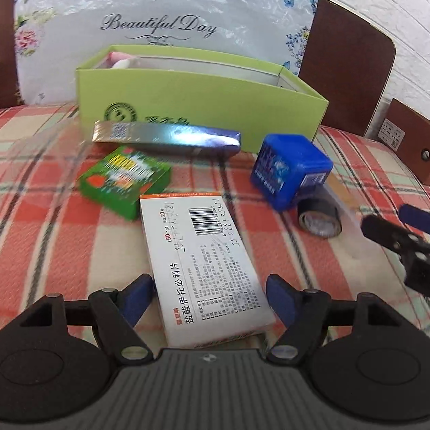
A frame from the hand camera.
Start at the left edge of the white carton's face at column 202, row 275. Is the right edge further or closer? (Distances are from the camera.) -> further
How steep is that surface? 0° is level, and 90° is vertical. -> 1°
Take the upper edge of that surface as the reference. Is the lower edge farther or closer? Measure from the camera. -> closer
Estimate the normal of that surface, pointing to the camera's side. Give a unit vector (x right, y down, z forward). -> [0.18, -0.66, -0.72]
